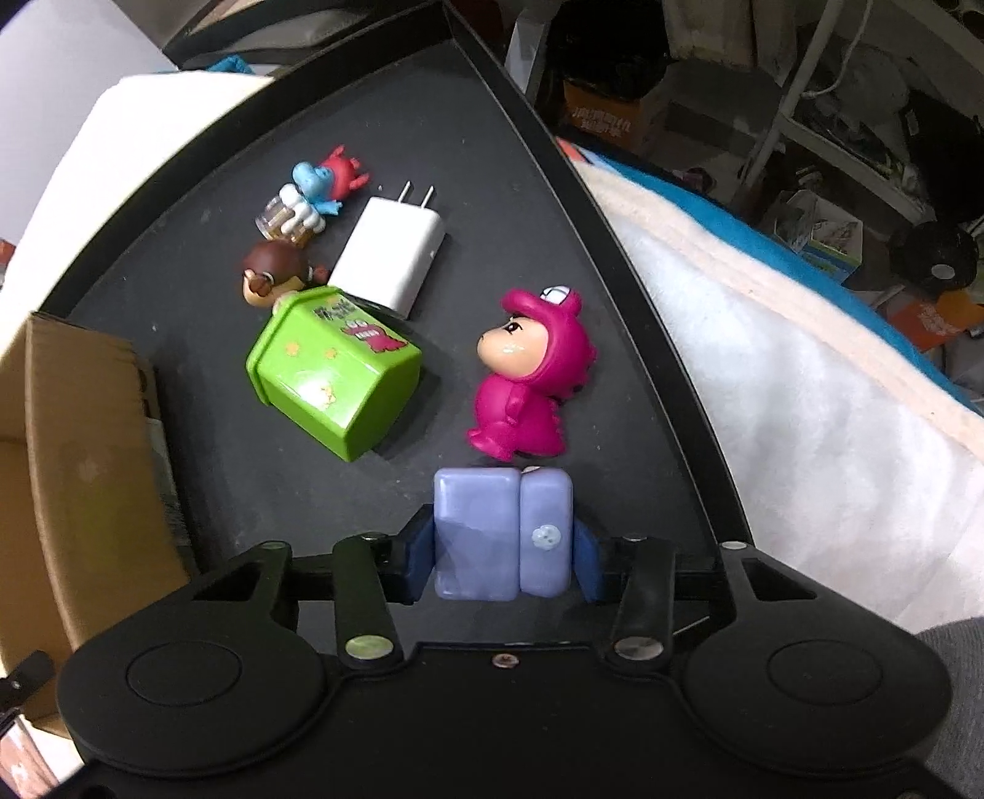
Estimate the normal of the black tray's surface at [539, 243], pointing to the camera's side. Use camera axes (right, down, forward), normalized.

[-0.16, -0.12, -0.98]

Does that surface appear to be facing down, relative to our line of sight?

nope

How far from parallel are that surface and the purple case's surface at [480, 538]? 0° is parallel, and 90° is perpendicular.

4°

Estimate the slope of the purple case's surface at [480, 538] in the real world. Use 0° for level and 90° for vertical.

4°

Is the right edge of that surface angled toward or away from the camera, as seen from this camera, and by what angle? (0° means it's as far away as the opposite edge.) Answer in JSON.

{"direction": "toward", "degrees": 8}

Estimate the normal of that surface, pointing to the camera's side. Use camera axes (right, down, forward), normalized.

[-0.11, -0.08, -0.99]

